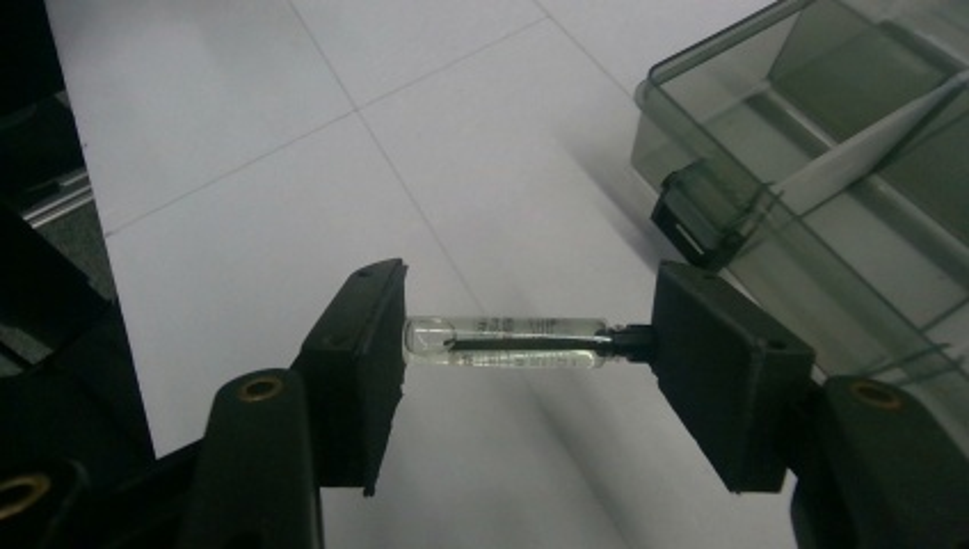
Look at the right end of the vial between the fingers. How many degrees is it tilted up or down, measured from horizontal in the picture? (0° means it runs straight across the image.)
Down by 1 degree
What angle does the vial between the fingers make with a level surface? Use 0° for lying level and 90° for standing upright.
3 degrees
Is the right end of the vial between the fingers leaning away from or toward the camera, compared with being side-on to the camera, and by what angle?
Toward by 1 degree
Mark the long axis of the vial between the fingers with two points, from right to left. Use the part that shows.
x=611, y=345 and x=403, y=341
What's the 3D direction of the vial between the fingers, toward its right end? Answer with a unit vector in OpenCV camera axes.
(1.00, 0.01, -0.06)
